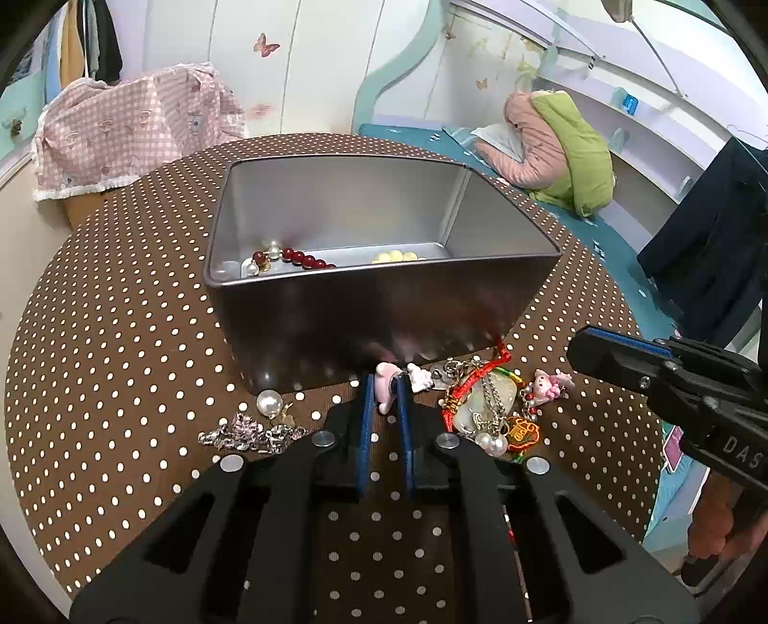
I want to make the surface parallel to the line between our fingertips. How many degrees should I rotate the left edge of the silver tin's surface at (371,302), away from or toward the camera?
Turn it 19 degrees away from the camera.
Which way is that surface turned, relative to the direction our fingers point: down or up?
Down.
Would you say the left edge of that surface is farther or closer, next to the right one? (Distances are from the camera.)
Closer.
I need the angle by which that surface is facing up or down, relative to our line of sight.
49 degrees down.
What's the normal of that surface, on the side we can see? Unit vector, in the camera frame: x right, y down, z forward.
(0.33, 0.74, -0.58)
